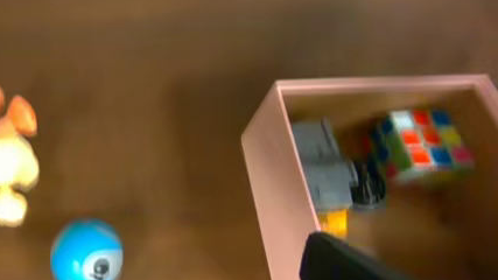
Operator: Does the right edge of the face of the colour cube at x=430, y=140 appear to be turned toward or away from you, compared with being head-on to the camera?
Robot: Away.
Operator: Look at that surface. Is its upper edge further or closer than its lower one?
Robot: Further.
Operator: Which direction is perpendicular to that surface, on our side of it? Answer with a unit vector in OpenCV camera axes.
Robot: x=0.27, y=-0.47, z=-0.84
